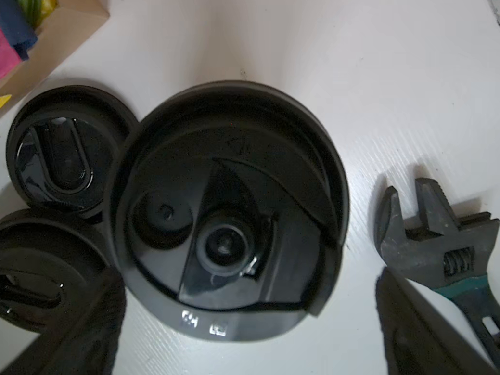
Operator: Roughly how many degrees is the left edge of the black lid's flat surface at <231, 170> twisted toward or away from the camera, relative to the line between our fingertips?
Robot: away by 2°
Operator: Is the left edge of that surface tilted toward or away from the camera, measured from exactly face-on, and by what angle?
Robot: away by 5°
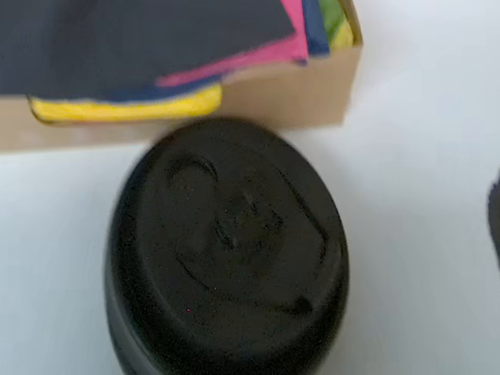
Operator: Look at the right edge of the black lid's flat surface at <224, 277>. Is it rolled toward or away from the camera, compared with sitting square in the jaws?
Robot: away
